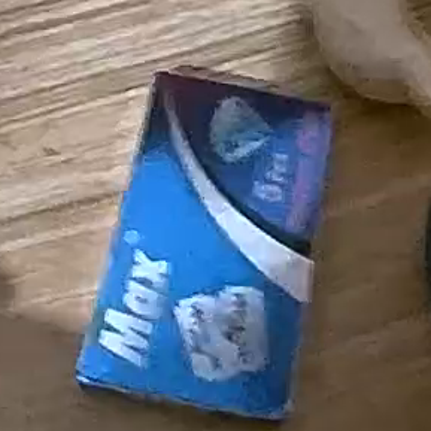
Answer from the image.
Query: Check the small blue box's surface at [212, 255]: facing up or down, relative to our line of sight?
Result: Up
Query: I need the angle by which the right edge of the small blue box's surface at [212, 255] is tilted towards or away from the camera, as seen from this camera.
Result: 6 degrees away
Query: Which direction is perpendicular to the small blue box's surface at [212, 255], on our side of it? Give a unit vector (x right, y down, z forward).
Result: [0.10, -0.32, -0.94]
